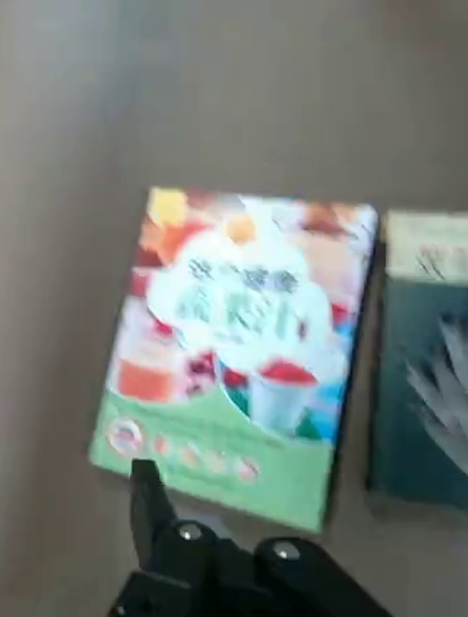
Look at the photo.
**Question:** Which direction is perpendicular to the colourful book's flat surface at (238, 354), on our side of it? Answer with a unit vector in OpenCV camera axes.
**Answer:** x=0.00, y=-0.20, z=-0.98

